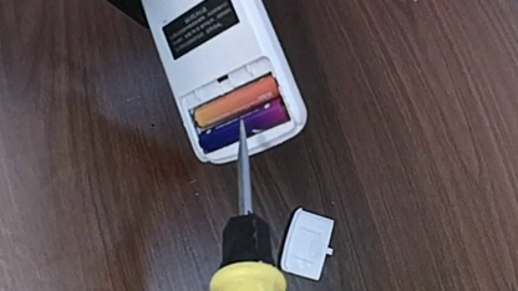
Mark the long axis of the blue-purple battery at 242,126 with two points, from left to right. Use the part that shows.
200,144 and 285,108
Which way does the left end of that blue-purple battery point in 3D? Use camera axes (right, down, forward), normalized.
(-0.84, 0.32, 0.44)
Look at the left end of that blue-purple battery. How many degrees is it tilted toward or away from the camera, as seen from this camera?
away by 28 degrees
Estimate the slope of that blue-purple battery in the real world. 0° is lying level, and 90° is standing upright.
46 degrees
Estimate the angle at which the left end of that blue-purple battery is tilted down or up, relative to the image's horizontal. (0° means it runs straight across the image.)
down by 22 degrees
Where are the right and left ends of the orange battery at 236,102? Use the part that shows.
278,85 and 195,120
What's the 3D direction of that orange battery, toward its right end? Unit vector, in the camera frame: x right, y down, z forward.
(0.84, -0.31, -0.44)
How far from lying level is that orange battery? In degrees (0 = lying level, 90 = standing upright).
46 degrees
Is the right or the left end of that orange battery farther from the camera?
left
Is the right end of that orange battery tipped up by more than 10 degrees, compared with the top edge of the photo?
yes
